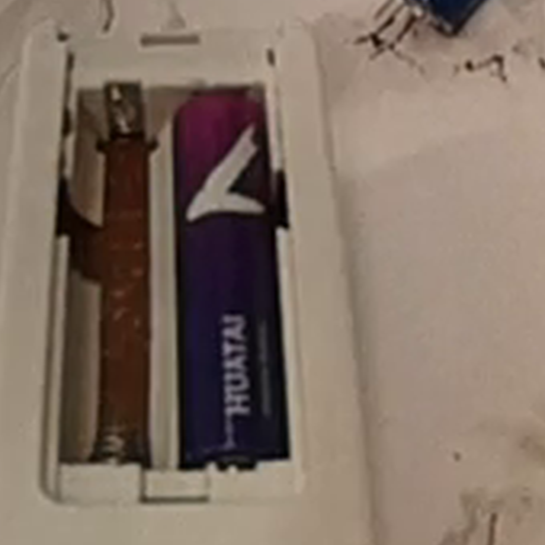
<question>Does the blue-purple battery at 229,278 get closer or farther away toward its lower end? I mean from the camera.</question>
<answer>Closer.</answer>
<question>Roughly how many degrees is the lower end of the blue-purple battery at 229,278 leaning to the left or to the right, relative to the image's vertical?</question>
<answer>Right by 1 degree.</answer>
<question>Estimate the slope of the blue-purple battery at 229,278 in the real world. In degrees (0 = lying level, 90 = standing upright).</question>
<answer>0 degrees.</answer>
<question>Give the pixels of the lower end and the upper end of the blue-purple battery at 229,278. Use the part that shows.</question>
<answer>233,465 and 224,90</answer>
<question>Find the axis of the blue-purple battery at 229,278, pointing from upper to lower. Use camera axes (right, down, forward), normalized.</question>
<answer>x=0.04, y=0.87, z=-0.49</answer>
